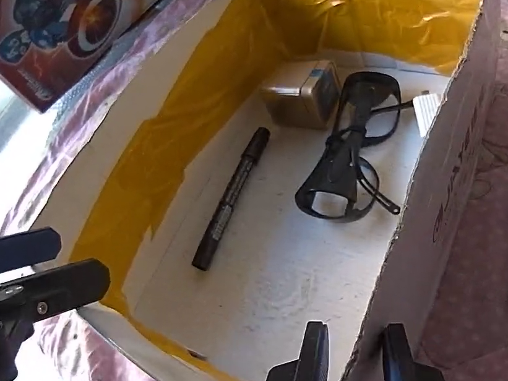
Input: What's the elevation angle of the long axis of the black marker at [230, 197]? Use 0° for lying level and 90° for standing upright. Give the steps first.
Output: Ends: lower [198, 268]; upper [265, 127]
Axis, upper to lower (right, down, forward): [-0.38, 0.83, -0.40]
Up: [-0.43, -0.57, -0.70]
Result: 2°
